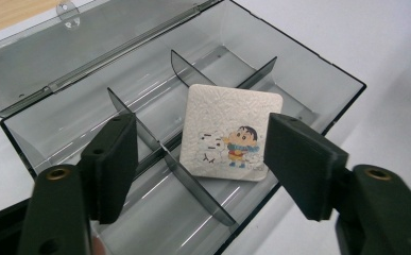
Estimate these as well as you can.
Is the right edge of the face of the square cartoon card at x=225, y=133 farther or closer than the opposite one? Farther
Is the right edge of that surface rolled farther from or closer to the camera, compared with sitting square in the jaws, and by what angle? 2 degrees farther from the camera
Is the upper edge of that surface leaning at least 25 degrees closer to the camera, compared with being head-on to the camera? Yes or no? No
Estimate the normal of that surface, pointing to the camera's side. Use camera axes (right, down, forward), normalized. [0.11, 0.23, -0.97]
